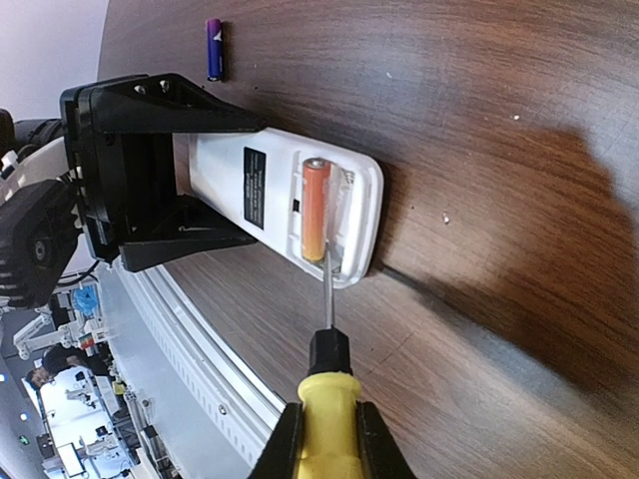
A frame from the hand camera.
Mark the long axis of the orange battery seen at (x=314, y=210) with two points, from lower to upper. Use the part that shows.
(x=313, y=262) and (x=315, y=159)
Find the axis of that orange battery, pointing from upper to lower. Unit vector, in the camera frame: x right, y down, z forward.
(-0.03, 0.87, 0.49)
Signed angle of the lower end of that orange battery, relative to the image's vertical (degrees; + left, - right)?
2
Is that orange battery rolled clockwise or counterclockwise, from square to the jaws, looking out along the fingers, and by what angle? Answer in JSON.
{"direction": "clockwise", "degrees": 3}
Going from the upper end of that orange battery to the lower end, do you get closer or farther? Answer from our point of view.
Farther
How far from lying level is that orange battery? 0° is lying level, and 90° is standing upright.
11 degrees
